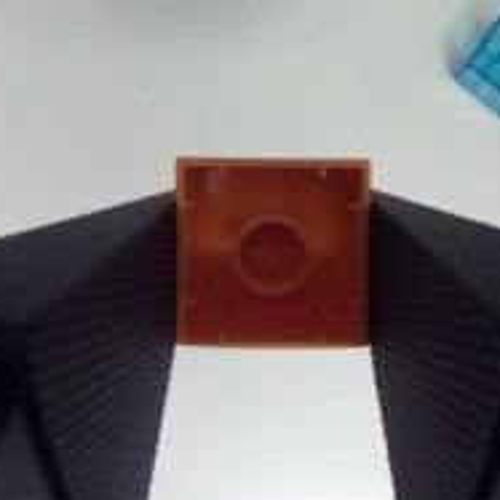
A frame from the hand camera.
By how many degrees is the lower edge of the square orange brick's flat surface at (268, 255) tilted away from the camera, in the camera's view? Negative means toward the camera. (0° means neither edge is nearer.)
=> 9
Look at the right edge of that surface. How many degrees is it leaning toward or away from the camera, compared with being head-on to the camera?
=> 1 degree toward the camera.
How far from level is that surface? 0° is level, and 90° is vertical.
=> 8 degrees.
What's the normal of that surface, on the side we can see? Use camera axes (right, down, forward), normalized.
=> x=-0.05, y=0.15, z=-0.99
